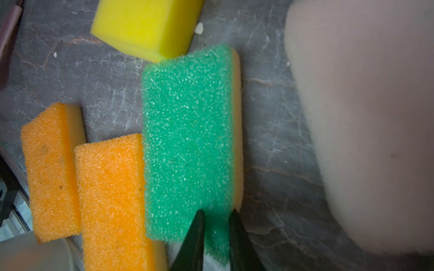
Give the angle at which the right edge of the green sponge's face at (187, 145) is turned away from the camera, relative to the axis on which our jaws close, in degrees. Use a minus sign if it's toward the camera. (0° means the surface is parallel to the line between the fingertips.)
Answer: -19
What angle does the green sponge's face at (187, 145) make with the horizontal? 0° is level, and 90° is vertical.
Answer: 1°.
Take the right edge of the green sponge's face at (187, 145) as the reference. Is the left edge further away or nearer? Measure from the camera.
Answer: Further away.
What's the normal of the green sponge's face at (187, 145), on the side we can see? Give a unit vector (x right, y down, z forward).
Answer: x=-0.30, y=-0.01, z=-0.95
